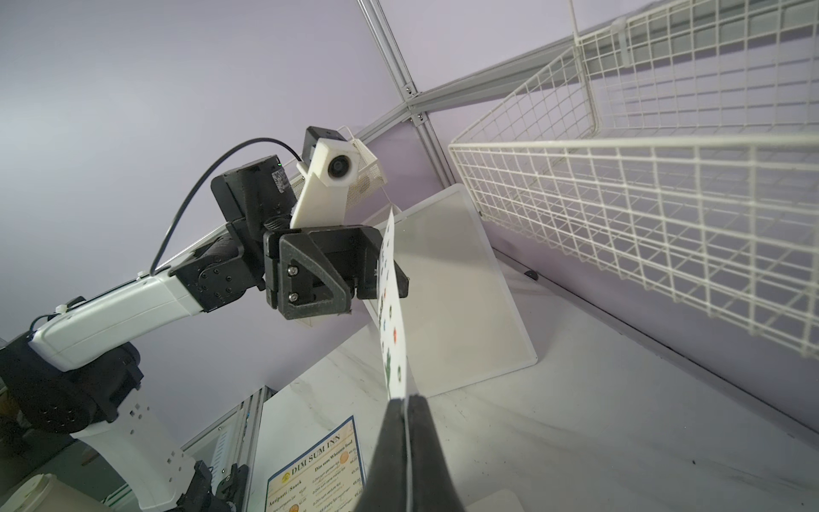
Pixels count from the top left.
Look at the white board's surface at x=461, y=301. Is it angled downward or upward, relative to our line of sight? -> Down.
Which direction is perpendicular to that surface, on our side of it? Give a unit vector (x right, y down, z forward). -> x=-0.16, y=0.33, z=-0.93
